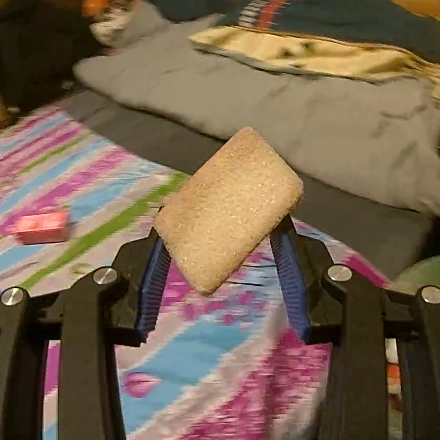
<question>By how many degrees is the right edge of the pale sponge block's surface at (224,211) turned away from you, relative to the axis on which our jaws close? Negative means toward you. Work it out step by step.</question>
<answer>Normal (right, down, forward): [-0.11, -0.16, -0.98]
Line between the fingertips: [1.00, 0.00, 0.00]
Result: -7</answer>
